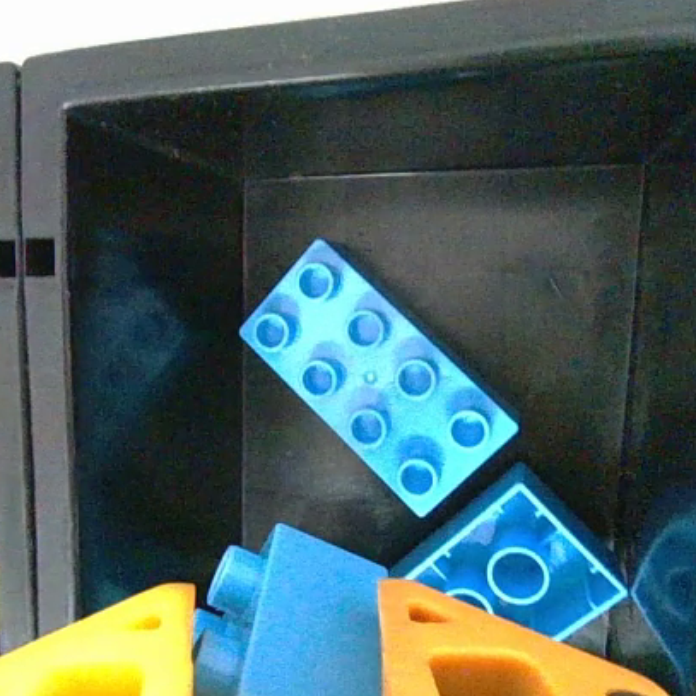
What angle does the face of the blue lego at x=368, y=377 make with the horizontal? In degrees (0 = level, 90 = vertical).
4 degrees
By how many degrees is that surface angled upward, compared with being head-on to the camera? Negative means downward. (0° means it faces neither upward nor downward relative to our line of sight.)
-5
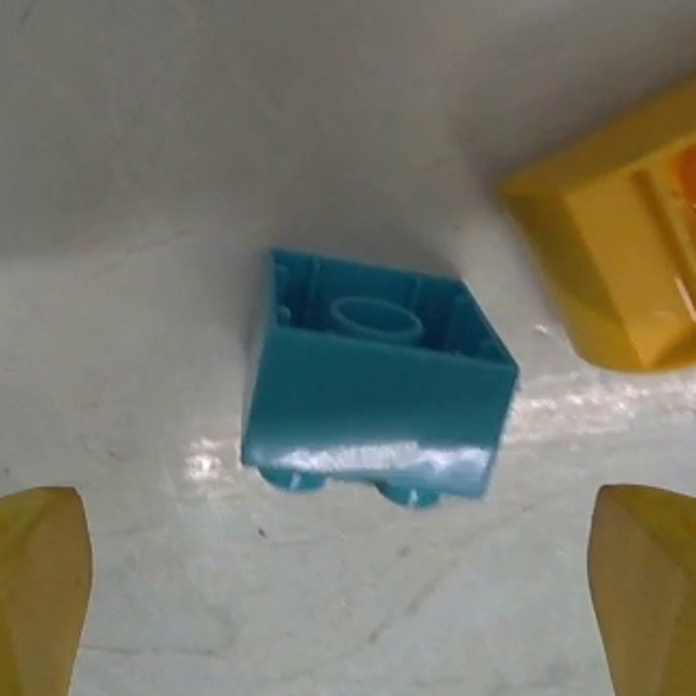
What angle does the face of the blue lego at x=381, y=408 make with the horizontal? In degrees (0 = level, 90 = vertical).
1 degree
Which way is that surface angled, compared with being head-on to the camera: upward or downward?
downward
